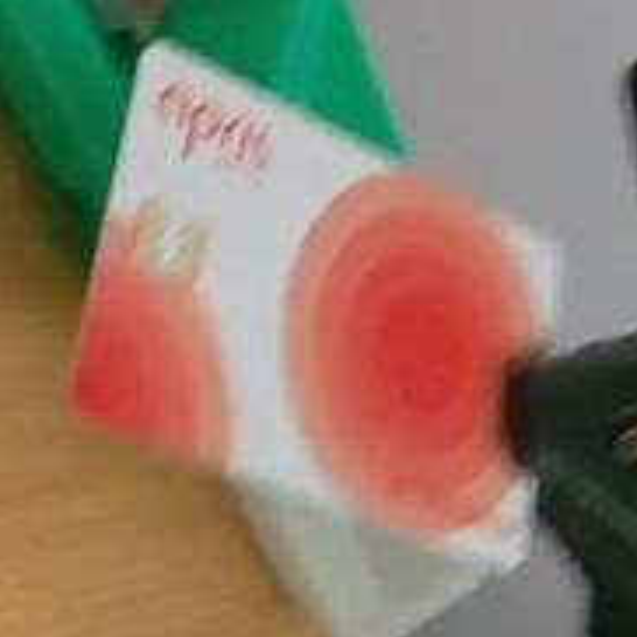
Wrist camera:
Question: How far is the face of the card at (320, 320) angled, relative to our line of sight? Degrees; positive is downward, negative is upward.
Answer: -9

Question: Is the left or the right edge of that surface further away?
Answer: The right edge

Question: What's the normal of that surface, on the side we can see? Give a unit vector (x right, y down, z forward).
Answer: (0.65, -0.12, -0.75)

